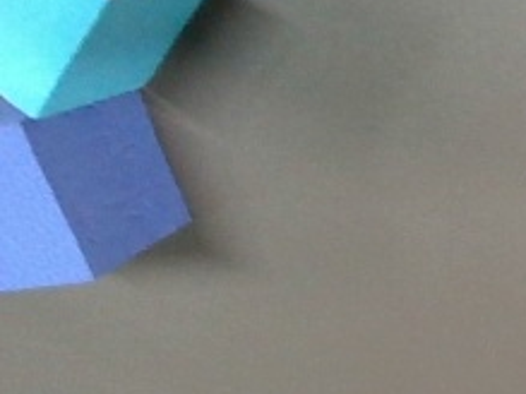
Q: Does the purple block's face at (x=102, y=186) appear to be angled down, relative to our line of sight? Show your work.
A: Normal (right, down, forward): (0.82, -0.14, -0.55)
Result: no
